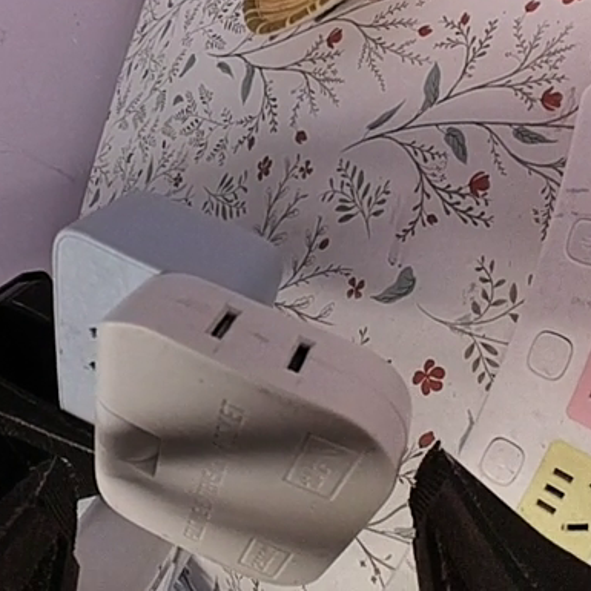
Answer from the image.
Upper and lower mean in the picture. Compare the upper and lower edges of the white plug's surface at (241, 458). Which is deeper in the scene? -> the lower edge
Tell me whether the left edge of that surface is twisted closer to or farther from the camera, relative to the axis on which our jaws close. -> farther
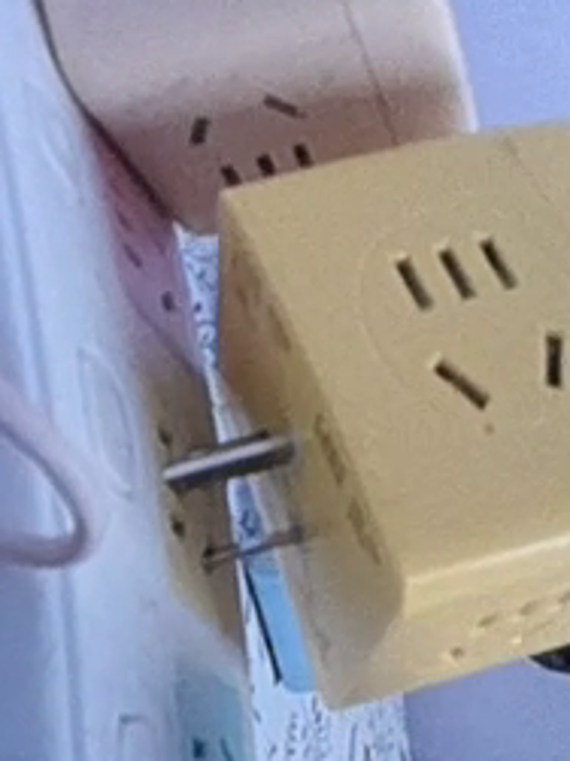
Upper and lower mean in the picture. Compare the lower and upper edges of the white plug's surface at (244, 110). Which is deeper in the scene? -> the lower edge
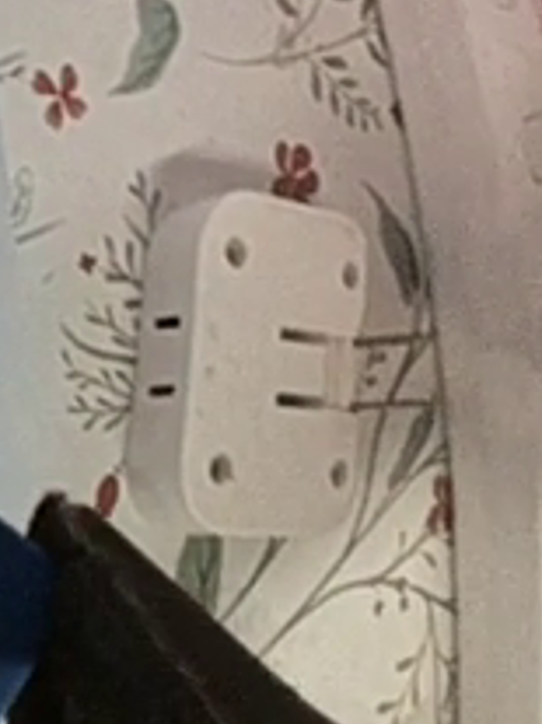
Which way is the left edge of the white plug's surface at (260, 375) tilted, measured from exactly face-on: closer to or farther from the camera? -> closer
